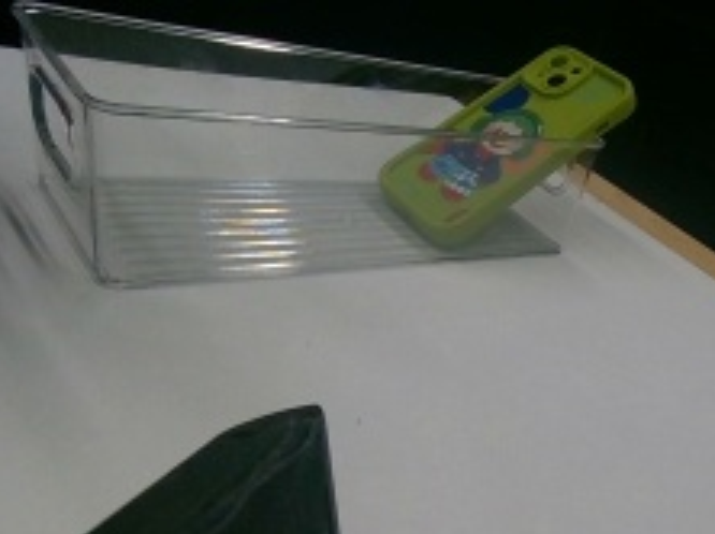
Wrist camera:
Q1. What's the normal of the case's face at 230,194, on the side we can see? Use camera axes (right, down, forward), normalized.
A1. (0.43, 0.66, -0.62)

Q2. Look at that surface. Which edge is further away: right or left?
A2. right

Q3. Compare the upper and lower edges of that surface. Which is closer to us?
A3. upper

